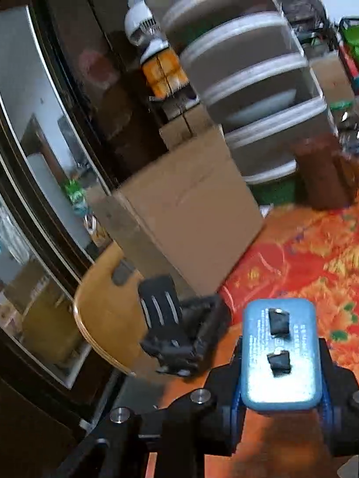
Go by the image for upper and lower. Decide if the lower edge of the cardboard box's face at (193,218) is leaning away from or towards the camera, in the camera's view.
Towards the camera

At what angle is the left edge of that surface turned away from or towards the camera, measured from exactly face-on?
37 degrees towards the camera

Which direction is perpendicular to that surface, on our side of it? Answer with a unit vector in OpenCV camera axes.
[0.56, -0.09, -0.83]

